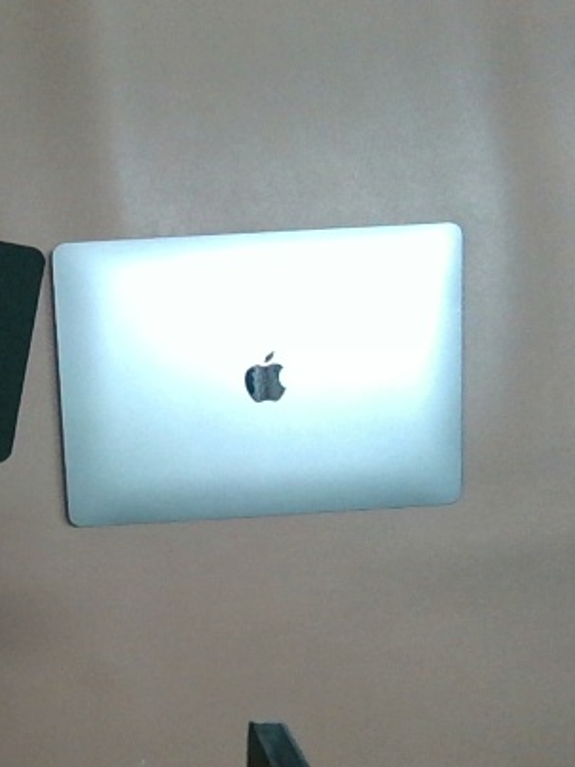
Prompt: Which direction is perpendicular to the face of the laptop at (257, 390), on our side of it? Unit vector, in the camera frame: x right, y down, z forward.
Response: x=0.29, y=0.02, z=-0.96

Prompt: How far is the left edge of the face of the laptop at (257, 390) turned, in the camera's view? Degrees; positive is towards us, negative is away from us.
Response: 14

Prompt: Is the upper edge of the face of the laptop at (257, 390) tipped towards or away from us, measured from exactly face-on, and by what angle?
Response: Towards us by 2 degrees

